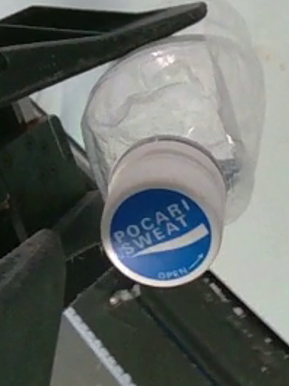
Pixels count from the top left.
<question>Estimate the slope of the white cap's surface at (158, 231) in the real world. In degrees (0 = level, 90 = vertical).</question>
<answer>33°</answer>
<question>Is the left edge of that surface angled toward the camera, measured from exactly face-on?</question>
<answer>No</answer>
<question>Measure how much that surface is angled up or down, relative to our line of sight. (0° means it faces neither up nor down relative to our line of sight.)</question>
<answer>21° down</answer>
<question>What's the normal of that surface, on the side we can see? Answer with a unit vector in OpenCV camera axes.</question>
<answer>[-0.23, 0.30, -0.93]</answer>
